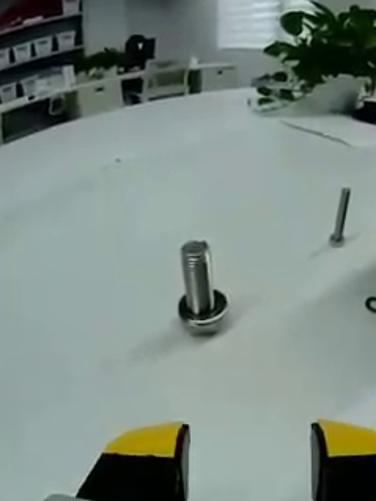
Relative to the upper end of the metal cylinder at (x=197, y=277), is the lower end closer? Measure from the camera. no
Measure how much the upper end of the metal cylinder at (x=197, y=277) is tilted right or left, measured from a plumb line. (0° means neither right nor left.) right by 1°
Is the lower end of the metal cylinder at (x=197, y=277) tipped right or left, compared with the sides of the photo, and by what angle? right by 5°
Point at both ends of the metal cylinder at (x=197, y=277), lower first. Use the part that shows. (x=201, y=314) and (x=194, y=240)
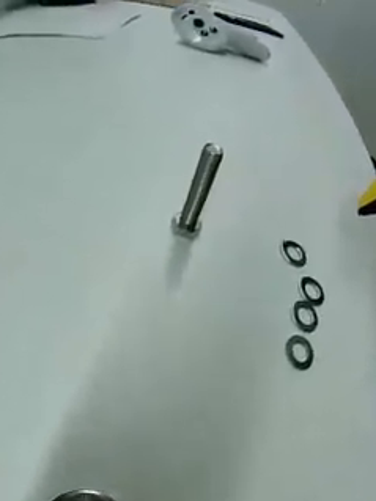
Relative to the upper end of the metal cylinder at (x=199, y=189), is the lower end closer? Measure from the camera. no
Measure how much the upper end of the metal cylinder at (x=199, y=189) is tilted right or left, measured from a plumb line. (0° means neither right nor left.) 0°
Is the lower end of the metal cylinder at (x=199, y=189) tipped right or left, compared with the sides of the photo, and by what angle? left by 20°
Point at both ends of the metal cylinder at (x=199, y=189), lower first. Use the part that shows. (x=182, y=234) and (x=215, y=144)
